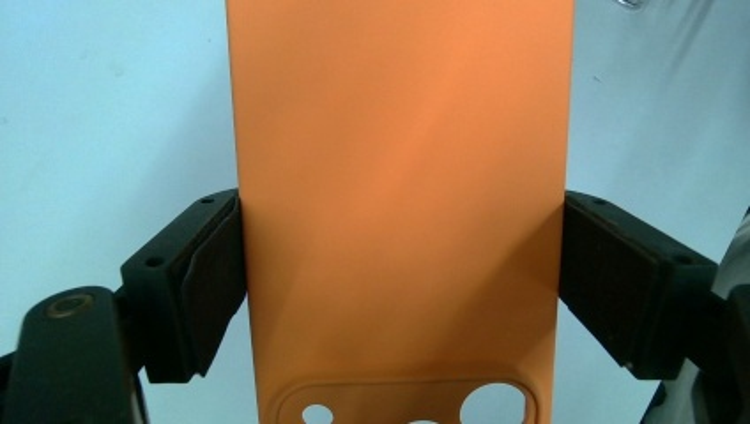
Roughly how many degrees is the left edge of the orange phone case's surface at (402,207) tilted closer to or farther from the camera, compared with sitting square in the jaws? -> 0°.
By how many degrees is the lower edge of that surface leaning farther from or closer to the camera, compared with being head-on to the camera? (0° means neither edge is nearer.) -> Farther by 8°.
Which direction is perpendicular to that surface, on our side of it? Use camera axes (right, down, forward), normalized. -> [0.01, 0.14, -0.99]
